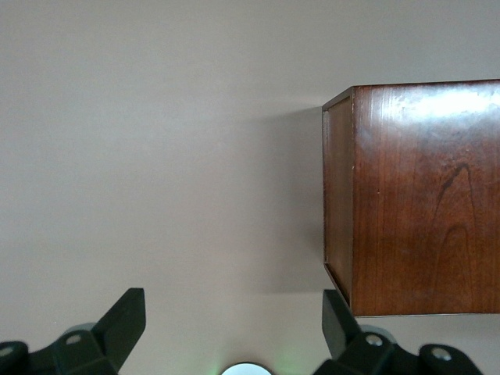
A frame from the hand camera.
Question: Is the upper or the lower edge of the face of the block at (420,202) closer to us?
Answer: The upper edge

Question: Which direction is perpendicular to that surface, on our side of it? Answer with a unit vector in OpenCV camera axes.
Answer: (-0.04, 0.12, -0.99)

